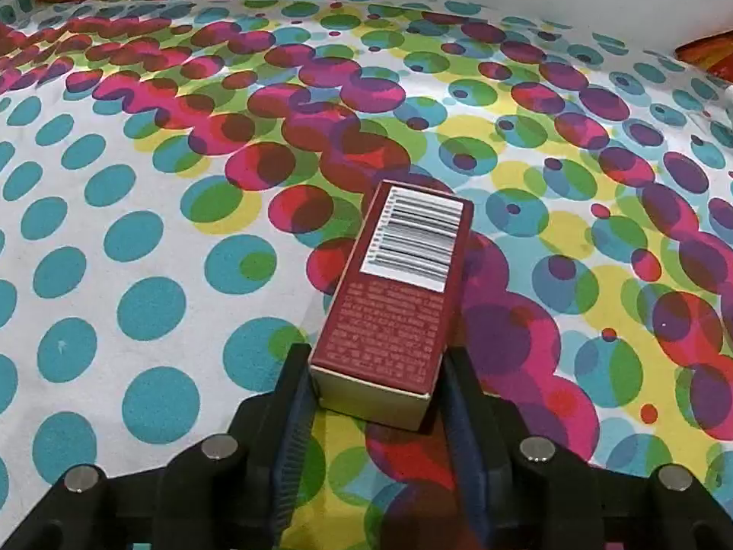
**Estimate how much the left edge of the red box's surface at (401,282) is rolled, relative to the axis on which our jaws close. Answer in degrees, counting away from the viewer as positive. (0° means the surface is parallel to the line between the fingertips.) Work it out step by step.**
Normal (right, down, forward): (0.02, -0.54, -0.84)
Line between the fingertips: (1.00, 0.00, -0.02)
Result: -2

